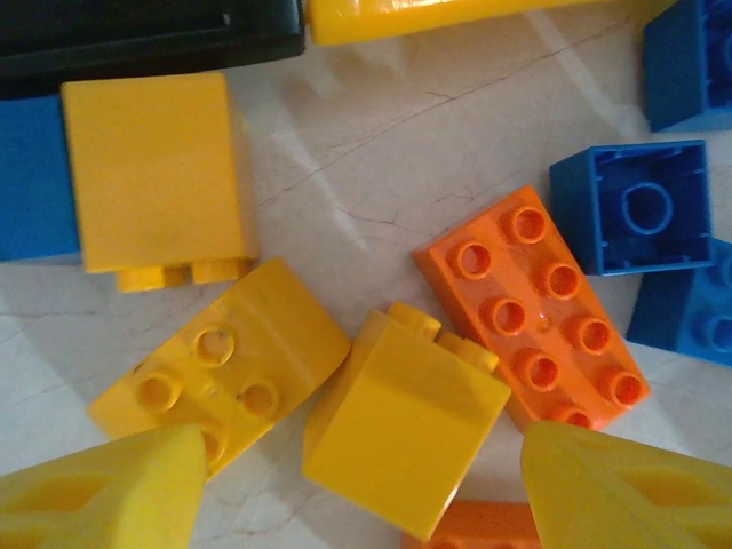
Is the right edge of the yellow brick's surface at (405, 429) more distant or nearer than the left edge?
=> More distant
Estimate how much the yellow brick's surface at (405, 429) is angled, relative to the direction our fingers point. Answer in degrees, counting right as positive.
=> 6
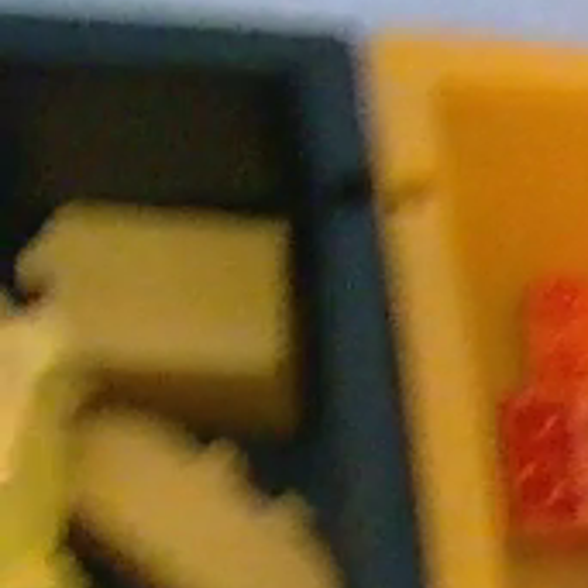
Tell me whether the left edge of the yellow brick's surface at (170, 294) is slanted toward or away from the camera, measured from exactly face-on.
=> Away
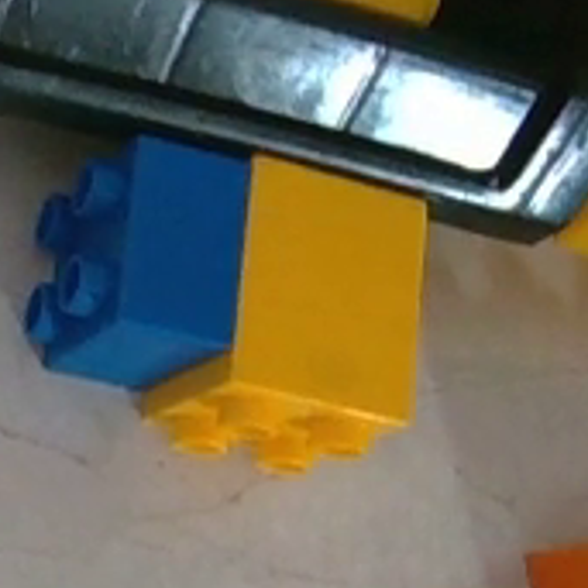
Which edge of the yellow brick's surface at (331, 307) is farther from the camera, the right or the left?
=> Right
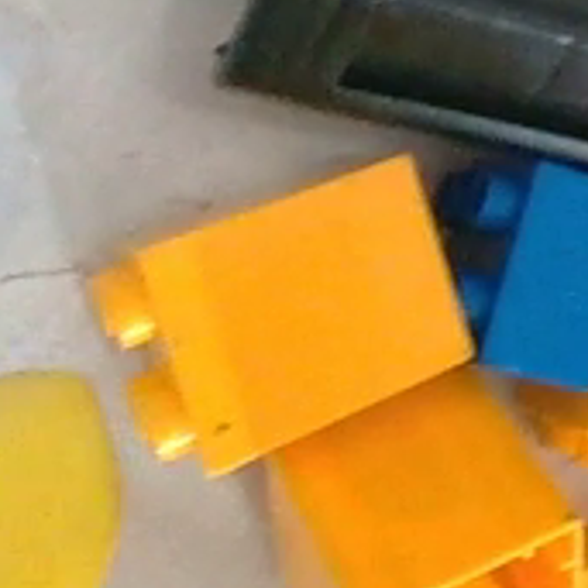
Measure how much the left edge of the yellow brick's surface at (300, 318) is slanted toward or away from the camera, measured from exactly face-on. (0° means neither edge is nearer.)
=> 12 degrees toward
